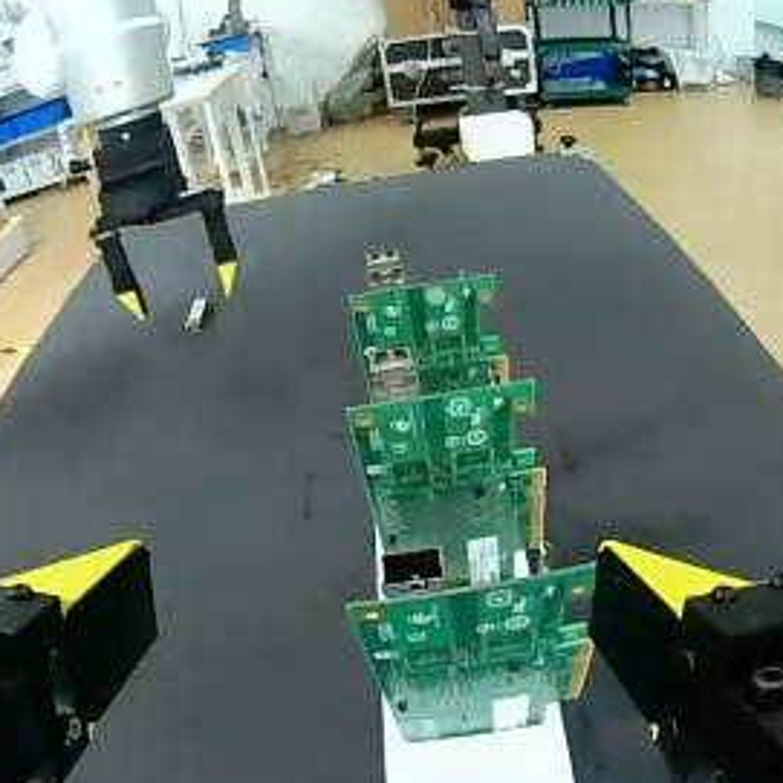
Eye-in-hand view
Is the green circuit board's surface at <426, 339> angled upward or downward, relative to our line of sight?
down
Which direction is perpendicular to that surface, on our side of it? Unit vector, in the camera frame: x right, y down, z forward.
x=0.02, y=0.62, z=-0.79
